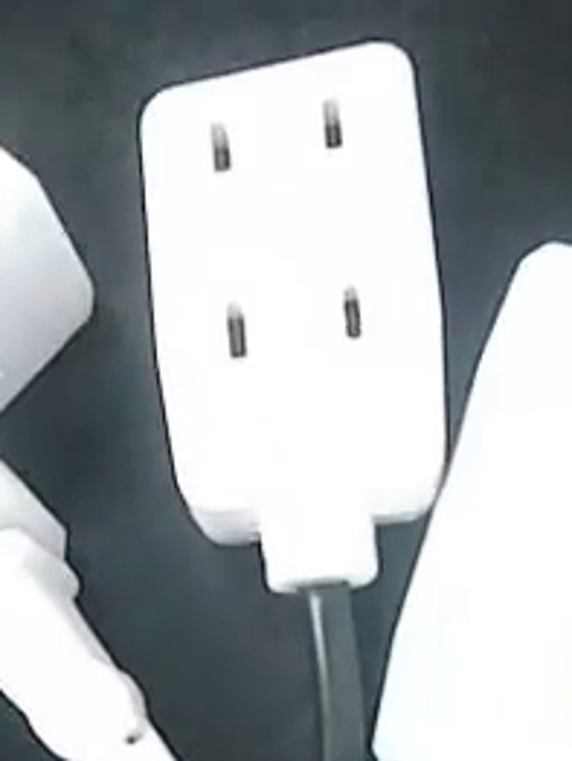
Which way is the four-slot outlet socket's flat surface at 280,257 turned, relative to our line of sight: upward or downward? Upward.
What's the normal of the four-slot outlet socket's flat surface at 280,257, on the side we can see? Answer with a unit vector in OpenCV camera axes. x=-0.06, y=-0.37, z=-0.93
